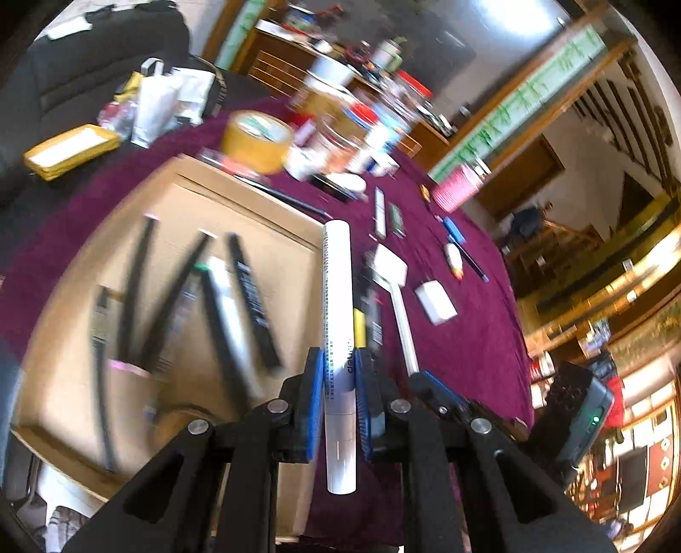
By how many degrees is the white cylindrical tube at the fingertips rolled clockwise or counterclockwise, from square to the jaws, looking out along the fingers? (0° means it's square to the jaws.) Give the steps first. Ends: upper (335, 220); lower (342, 494)
Axis, lower to upper (right, down, forward): x=-0.03, y=-0.93, z=0.37
Fingers: x=-0.02, y=-0.23, z=0.97
Result: Counterclockwise by 2 deg
